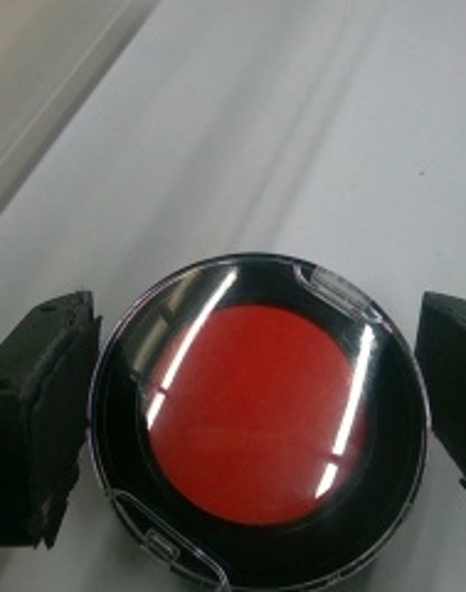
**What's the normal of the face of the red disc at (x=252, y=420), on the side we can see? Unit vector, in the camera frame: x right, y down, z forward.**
x=0.04, y=-0.39, z=-0.92

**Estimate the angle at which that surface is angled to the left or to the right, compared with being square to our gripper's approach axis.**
0°

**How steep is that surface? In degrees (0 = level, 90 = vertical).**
2°

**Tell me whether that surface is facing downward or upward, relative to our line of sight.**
Upward

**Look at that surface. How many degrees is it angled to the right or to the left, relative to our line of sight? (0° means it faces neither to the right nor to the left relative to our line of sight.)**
5° to the right

